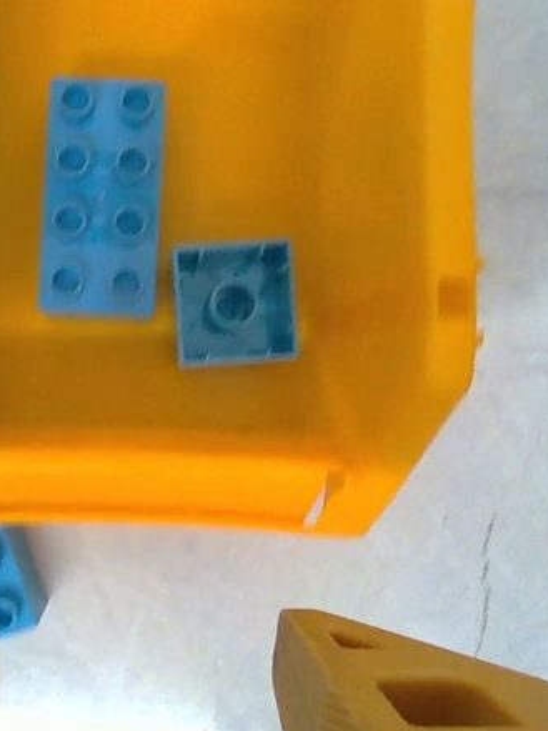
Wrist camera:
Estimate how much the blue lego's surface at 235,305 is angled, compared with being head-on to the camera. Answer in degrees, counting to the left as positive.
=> -2
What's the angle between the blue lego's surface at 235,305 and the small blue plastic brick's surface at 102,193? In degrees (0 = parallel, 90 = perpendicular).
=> 7°.
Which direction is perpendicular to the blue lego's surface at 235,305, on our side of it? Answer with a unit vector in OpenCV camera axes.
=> (0.10, -0.04, -0.99)
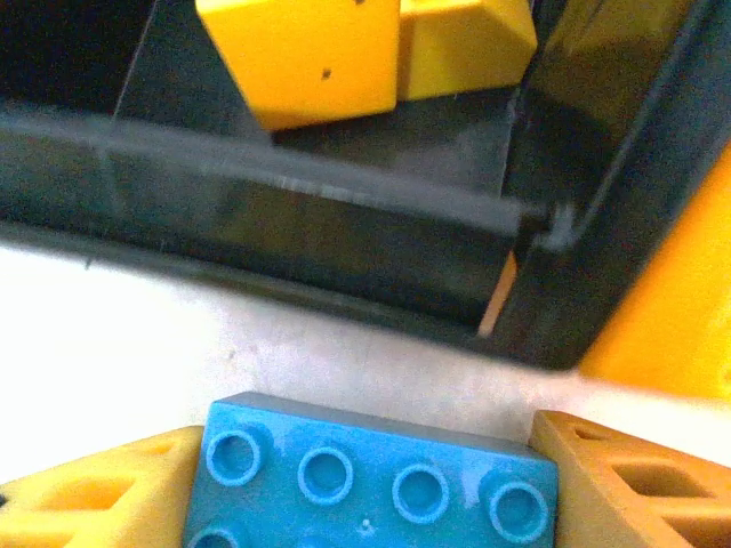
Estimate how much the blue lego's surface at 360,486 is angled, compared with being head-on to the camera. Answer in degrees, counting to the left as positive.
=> 2
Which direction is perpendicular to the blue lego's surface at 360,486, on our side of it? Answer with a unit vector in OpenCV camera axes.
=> (-0.02, -0.21, -0.98)
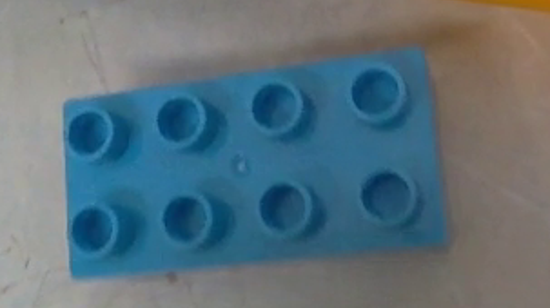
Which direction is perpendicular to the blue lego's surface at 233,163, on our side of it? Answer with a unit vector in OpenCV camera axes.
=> (-0.30, -0.16, -0.94)
